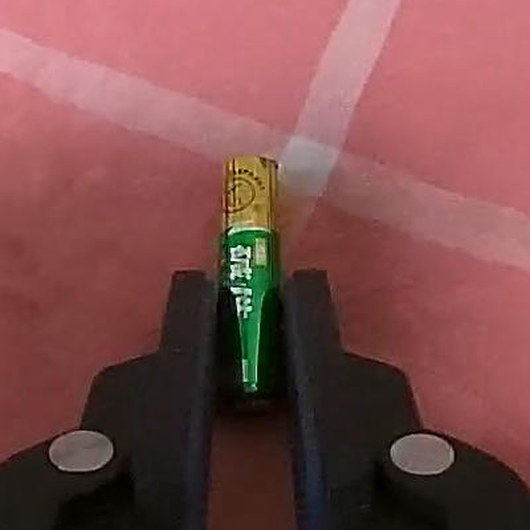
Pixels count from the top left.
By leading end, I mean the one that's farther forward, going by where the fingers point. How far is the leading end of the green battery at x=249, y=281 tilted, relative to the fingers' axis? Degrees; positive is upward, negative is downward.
35

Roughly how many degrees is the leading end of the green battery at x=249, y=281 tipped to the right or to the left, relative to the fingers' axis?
0 degrees.

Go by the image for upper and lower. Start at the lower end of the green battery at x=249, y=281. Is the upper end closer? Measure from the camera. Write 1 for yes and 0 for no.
0

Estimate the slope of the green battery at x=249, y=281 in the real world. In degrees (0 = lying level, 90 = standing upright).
1 degree.

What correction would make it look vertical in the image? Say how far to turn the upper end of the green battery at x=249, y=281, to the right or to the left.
Turn it right by 1 degree.

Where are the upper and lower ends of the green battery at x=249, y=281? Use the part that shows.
x=247, y=155 and x=251, y=407

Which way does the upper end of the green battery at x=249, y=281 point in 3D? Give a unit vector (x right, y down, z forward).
[-0.02, -0.89, 0.46]

